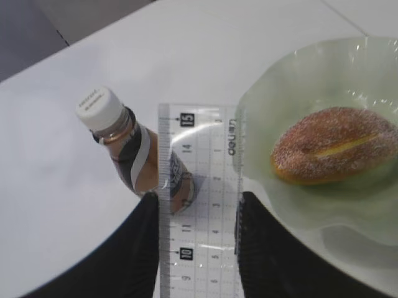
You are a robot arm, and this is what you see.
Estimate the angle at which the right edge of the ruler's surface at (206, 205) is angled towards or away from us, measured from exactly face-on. towards by 6 deg
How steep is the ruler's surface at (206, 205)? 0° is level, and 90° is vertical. 46 deg
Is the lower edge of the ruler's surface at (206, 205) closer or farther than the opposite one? farther
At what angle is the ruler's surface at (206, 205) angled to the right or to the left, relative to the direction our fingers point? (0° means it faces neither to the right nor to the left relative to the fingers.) left by 8 deg
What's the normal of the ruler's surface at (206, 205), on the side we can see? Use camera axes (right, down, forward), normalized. (-0.11, 0.23, -0.97)
